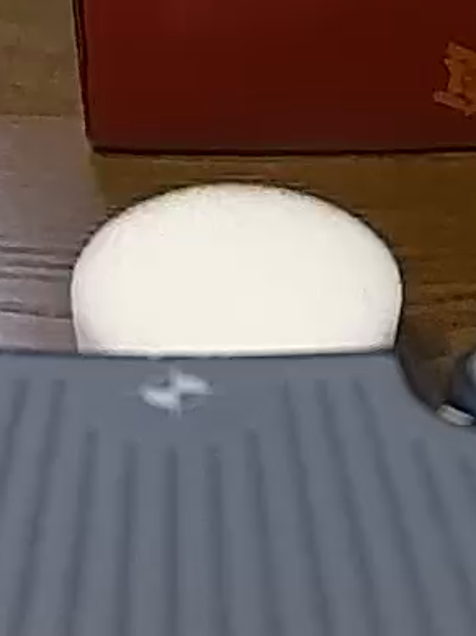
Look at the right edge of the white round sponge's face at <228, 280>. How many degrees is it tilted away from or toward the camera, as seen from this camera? away by 3°
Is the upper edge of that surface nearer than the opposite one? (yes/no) no
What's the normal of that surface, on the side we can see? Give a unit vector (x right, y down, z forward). [0.04, -0.70, -0.72]
